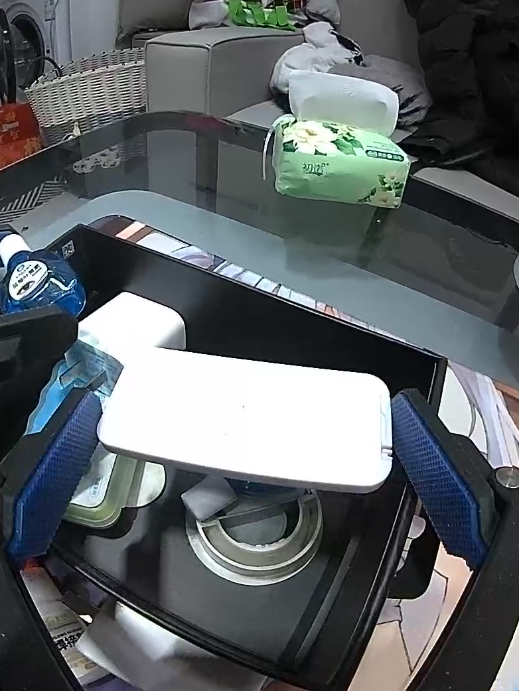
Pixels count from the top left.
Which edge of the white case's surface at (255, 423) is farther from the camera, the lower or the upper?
upper
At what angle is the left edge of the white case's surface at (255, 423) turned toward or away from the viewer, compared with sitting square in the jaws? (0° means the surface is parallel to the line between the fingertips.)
away by 2 deg
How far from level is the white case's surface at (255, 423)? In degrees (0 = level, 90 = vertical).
13 deg
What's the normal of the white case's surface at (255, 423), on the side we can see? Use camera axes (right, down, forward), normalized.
(0.00, -0.51, -0.86)
